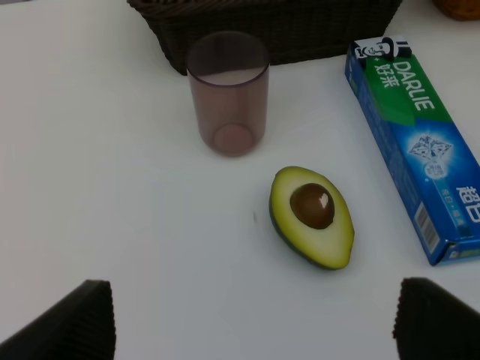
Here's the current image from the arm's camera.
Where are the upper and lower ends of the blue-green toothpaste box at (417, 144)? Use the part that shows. (368, 34) and (469, 259)
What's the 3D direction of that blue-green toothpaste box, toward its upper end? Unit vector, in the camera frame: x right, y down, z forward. (-0.14, -0.83, 0.54)
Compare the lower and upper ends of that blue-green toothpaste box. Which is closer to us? lower
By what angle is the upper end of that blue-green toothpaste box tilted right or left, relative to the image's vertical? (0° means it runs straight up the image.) left by 24 degrees
